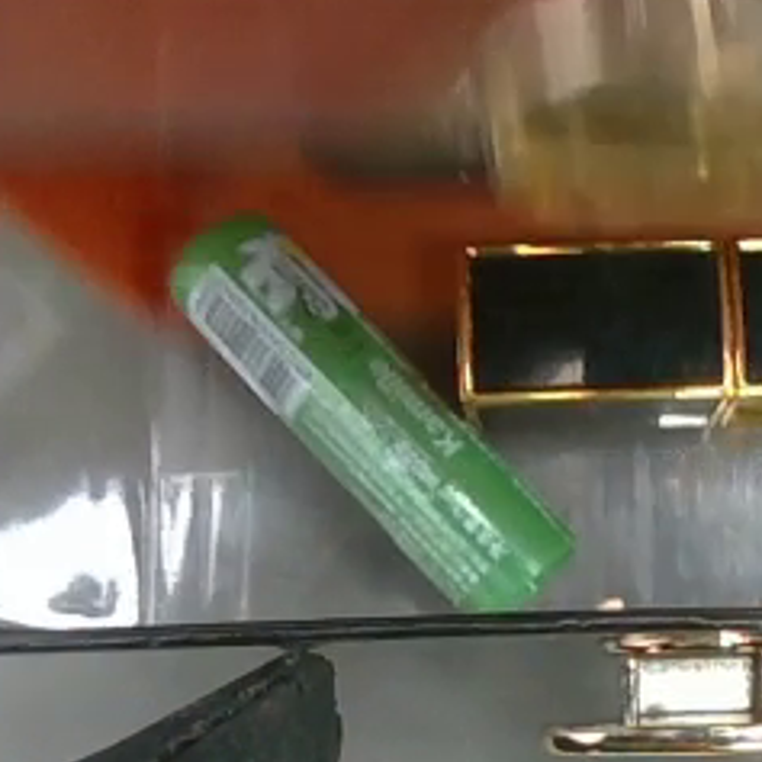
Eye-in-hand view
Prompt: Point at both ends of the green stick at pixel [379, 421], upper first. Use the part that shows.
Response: [205, 229] and [541, 599]

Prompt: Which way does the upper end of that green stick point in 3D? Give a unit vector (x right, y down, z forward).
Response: x=-0.64, y=-0.72, z=0.29

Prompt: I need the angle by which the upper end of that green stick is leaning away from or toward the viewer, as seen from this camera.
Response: 16 degrees away.

